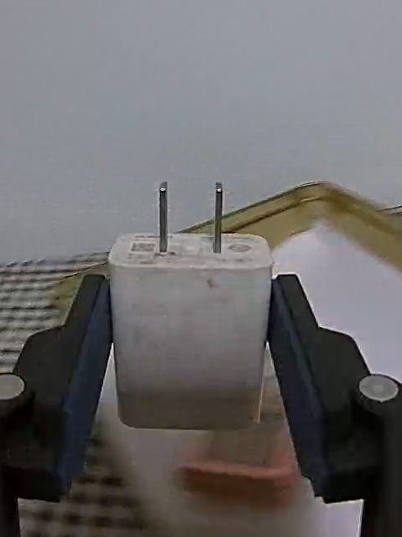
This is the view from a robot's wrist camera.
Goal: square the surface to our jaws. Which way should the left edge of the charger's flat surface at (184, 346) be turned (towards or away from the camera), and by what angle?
Turn it towards the camera by 2°
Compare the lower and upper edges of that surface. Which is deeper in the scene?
The lower edge
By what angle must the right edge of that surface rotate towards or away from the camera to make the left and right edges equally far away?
Turn it away from the camera by 2°
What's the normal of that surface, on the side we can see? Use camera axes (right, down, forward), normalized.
x=0.00, y=0.37, z=-0.93
